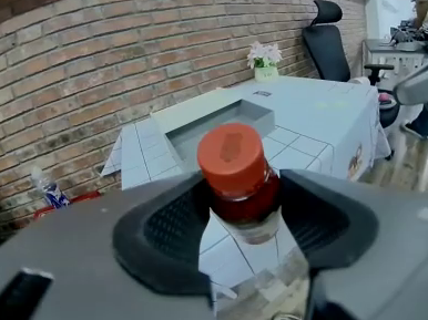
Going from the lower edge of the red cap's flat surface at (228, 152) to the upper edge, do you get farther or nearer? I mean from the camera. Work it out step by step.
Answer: Normal (right, down, forward): (-0.30, -0.49, -0.82)
Result: Farther
